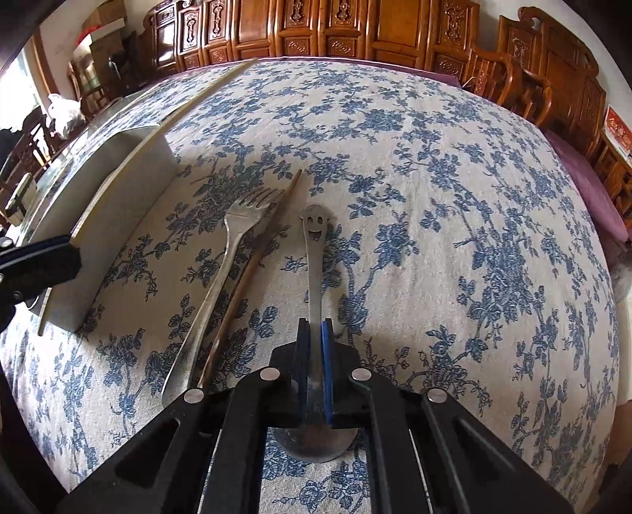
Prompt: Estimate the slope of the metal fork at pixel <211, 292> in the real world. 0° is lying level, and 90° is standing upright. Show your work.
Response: Ends: lower <173, 410>; upper <264, 179>
Axis, upper to lower (right, down, forward): x=-0.28, y=0.88, z=-0.40
Up: x=-0.03, y=-0.52, z=-0.86
Result: 6 degrees

